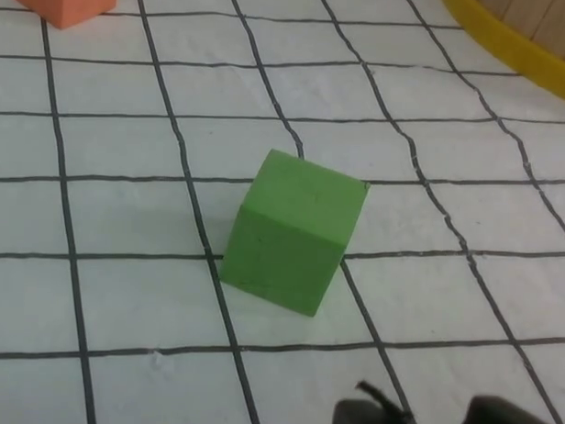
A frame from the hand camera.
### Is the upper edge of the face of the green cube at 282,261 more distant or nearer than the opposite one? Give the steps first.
Normal (right, down, forward): x=-0.23, y=0.56, z=-0.79
Result: nearer

